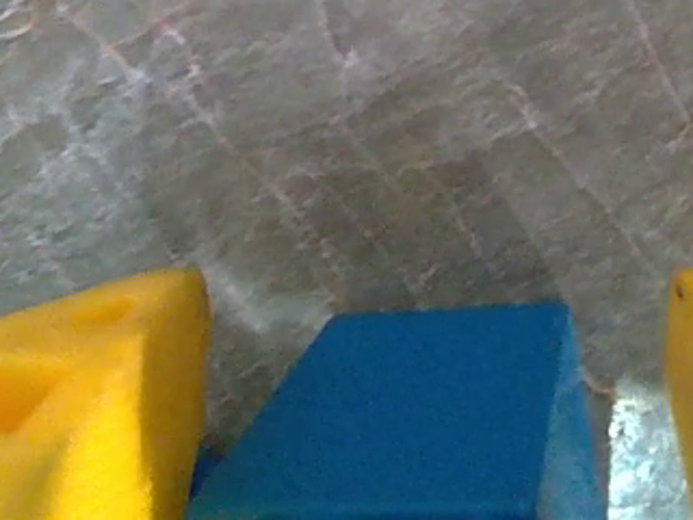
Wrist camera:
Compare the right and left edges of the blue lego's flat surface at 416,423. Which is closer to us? the right edge
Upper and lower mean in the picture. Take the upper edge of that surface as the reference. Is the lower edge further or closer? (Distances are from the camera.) closer
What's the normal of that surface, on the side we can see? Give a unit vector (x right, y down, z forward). (-0.17, -0.94, -0.31)
